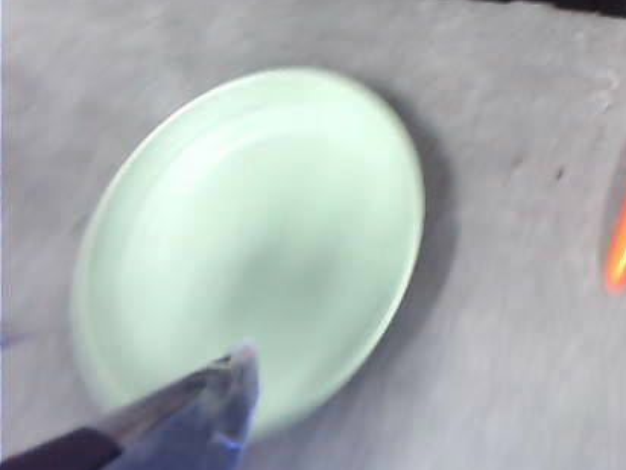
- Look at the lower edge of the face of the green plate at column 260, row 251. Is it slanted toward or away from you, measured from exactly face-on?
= toward me
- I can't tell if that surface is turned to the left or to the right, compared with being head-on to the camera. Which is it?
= to the left
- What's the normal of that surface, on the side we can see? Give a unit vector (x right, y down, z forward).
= x=-0.49, y=-0.35, z=-0.80
